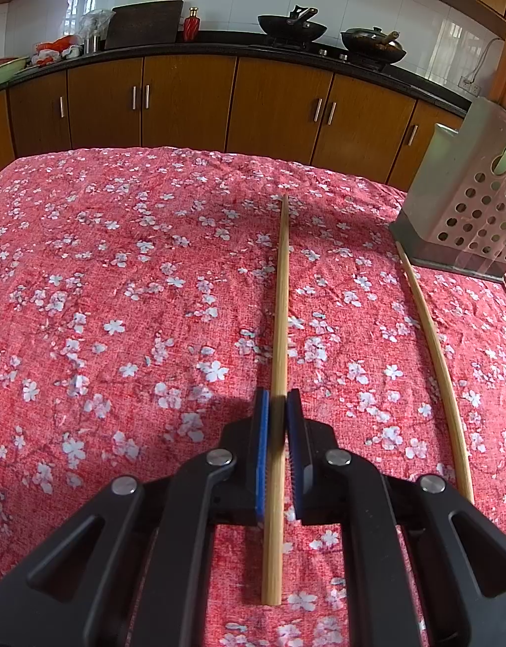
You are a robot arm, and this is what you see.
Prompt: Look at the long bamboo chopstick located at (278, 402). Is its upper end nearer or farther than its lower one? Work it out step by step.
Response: Ends: upper (284, 195); lower (270, 605)
Axis, lower to upper (right, down, forward): [0.08, -0.78, 0.63]
Result: farther

